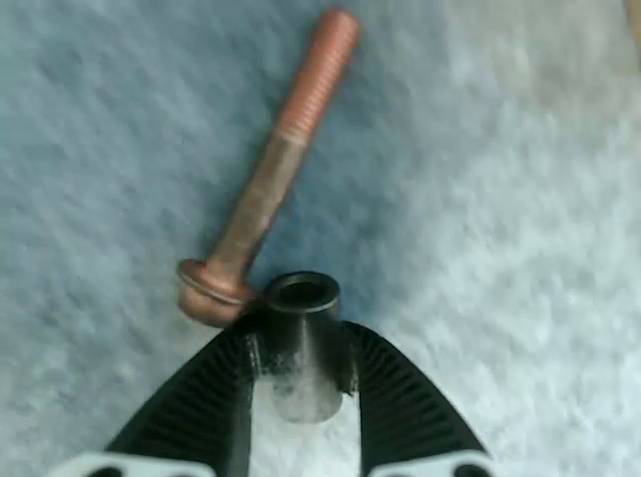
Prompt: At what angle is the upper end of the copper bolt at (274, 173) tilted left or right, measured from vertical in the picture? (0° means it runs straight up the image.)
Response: Right by 26°

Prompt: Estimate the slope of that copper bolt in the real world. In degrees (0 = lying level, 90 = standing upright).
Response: 1°

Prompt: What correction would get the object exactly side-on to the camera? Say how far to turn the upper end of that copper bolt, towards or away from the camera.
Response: Turn it away from the camera by 7°

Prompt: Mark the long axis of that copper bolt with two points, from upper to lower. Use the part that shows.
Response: (351, 15) and (200, 321)

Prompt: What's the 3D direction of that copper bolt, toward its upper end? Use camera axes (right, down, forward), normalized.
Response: (0.46, -0.87, -0.19)

